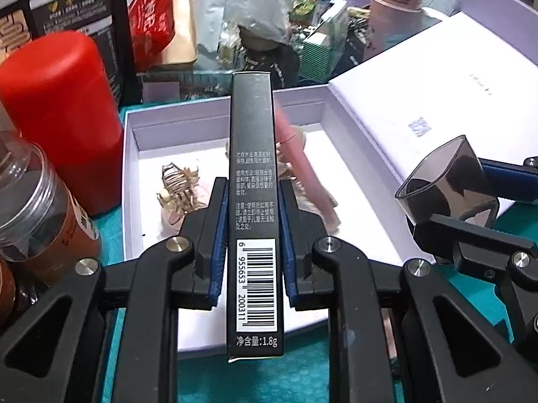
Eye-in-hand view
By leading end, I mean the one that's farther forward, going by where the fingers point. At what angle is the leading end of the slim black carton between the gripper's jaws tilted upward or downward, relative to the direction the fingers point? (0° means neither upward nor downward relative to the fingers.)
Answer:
40 deg upward
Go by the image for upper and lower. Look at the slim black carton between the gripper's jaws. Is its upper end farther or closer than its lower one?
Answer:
farther
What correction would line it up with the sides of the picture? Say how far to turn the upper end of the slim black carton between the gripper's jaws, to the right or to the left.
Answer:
0 deg
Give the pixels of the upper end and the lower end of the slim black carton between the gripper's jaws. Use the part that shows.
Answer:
[253, 72] and [253, 361]
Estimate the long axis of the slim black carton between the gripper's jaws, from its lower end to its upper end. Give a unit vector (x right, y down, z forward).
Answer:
x=-0.03, y=-0.96, z=0.28
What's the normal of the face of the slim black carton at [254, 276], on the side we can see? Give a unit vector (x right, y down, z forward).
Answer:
x=0.05, y=-0.26, z=-0.96
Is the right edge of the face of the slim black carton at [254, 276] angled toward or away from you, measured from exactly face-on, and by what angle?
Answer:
0 deg
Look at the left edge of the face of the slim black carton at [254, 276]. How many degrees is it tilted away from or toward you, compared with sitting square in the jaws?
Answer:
1 deg away from me
